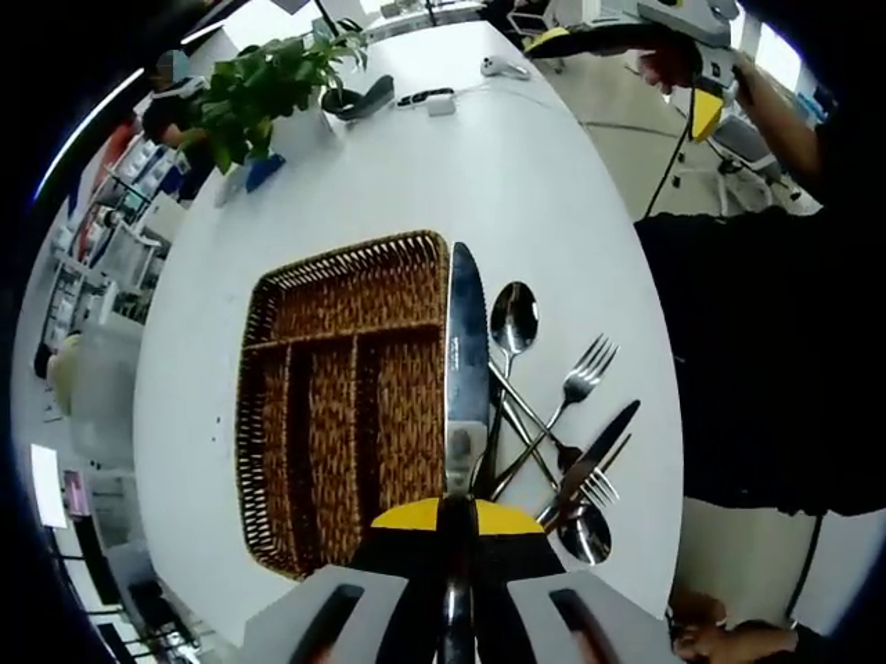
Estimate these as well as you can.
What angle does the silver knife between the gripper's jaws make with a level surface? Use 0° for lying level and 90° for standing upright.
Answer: 2°.
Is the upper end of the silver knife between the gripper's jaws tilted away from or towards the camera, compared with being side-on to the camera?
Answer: Away.
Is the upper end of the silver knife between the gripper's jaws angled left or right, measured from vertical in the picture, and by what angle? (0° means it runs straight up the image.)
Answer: 1° left.
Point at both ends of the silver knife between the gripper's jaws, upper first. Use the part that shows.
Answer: (x=465, y=242) and (x=468, y=493)
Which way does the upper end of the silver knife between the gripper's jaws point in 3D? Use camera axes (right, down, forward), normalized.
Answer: [0.01, -0.96, 0.29]
